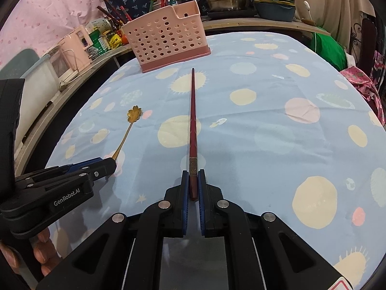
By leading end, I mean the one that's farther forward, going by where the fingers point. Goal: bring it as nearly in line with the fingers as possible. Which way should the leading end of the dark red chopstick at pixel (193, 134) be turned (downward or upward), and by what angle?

Turn it 34° downward.

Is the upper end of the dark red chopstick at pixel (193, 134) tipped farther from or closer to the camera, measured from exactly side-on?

Farther from the camera.

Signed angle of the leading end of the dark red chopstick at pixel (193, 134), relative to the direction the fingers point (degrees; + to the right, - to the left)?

0

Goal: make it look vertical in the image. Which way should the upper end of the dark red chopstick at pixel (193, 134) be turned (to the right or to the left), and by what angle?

0°.

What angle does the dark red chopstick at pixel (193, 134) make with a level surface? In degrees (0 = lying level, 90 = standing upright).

1°.

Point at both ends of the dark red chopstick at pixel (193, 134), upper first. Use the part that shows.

(193, 68) and (193, 201)

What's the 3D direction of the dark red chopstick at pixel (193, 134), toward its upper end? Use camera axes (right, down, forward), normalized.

(0.00, -0.78, 0.62)

